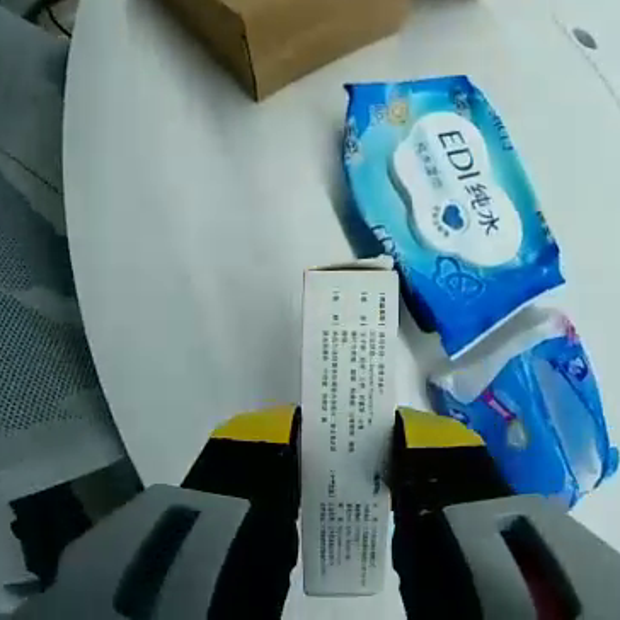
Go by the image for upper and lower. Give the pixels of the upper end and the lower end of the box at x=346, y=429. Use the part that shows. x=351, y=257 and x=341, y=595
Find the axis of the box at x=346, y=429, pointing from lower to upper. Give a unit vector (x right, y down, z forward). [0.04, -1.00, 0.04]
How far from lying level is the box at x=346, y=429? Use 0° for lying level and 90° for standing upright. 3 deg
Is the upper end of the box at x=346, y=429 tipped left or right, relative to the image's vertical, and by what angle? 2 deg right
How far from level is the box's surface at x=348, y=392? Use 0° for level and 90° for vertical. 5 deg
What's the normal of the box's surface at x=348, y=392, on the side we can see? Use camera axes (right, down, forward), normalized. [-0.08, -0.05, -1.00]
